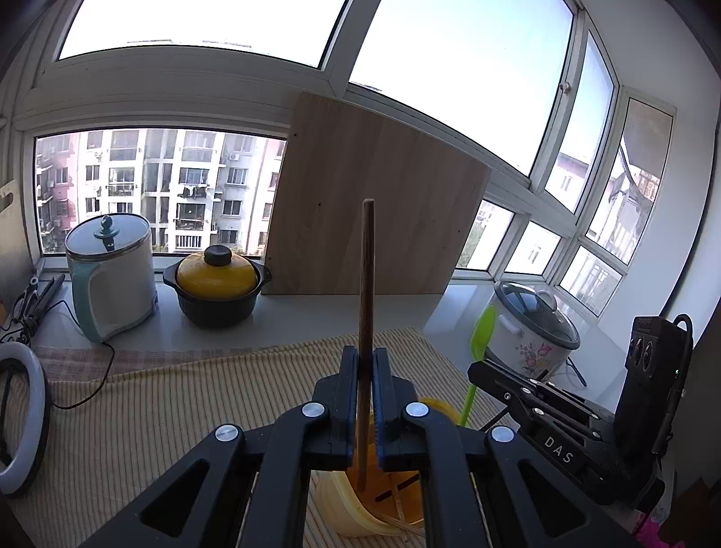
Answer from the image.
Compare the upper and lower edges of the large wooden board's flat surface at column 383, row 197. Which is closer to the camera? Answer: upper
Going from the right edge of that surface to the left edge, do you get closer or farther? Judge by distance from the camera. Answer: closer
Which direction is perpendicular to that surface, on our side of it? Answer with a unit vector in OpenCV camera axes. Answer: (0.44, 0.47, -0.76)
